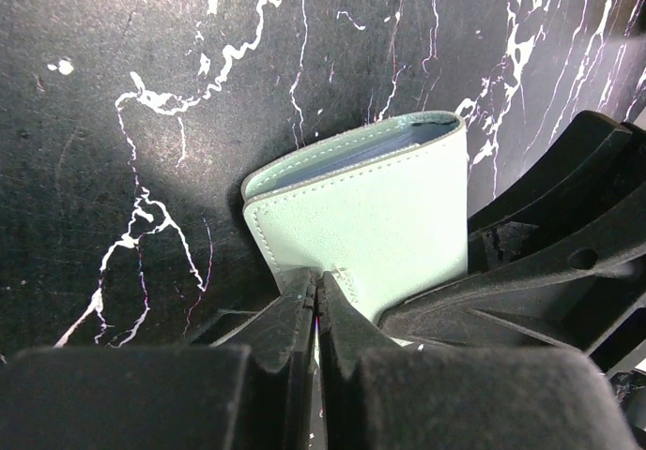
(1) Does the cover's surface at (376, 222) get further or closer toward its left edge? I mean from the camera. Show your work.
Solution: Normal (right, down, forward): [0.25, 0.58, -0.77]
Result: Closer.
